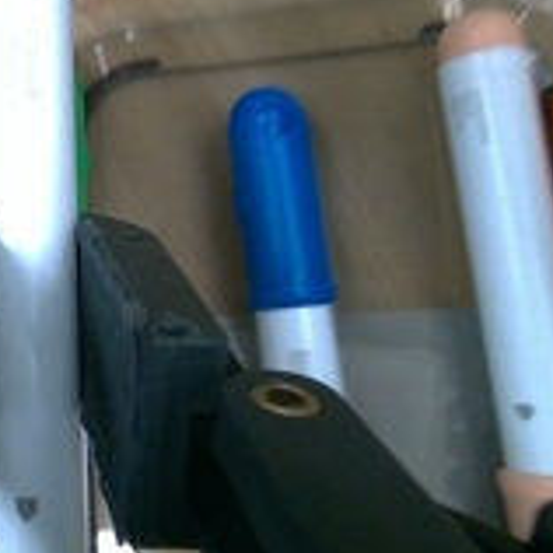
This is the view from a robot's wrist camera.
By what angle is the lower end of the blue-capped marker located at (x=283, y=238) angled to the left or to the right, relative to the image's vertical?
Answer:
8° right.
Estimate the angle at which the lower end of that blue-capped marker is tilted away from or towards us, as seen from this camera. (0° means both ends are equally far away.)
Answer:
6° towards.
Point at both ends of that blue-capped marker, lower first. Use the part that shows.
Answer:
(x=304, y=392) and (x=262, y=88)
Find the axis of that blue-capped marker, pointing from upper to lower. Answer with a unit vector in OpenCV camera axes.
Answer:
[0.11, 0.99, -0.05]
